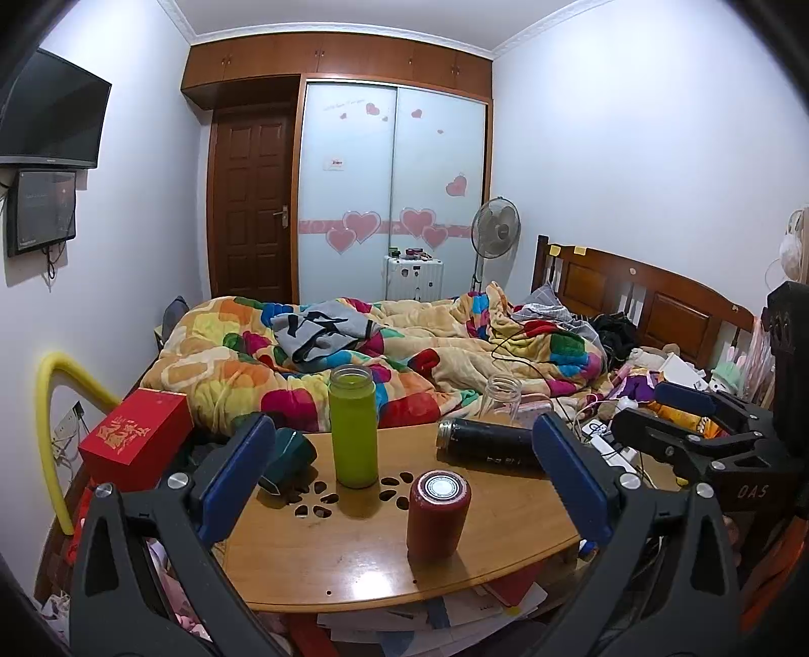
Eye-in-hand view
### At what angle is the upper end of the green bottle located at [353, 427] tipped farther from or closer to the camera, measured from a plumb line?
Farther from the camera by 2°

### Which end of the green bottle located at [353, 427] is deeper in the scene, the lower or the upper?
The lower end

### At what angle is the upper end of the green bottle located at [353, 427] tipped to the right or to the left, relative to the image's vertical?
To the left by 4°

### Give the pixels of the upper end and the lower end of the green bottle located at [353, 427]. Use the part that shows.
[349, 365] and [359, 489]

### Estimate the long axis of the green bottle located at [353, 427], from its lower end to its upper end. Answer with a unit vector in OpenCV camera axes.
x=0.02, y=-0.96, z=-0.29

